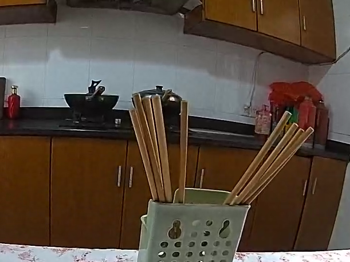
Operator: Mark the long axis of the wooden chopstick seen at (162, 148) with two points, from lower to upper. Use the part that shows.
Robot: (169, 202) and (155, 95)
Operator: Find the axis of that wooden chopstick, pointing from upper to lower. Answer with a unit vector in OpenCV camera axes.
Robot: [0.09, 0.88, 0.46]
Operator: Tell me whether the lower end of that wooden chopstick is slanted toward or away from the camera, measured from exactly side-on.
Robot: Away from the camera.
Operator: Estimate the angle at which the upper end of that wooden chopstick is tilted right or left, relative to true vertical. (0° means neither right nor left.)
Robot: Left by 12°.
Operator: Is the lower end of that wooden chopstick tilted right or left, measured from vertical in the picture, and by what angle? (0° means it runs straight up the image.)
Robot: Right by 7°.
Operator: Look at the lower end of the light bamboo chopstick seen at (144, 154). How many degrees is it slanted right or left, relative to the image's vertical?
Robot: Right by 14°.
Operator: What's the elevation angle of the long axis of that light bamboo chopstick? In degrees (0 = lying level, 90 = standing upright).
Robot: 62°.
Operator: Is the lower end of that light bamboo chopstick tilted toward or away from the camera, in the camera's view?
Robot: Away from the camera.
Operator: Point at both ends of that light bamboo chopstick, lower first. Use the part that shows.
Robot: (155, 201) and (132, 109)
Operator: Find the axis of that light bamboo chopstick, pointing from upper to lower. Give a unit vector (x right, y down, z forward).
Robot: [0.17, 0.89, 0.43]
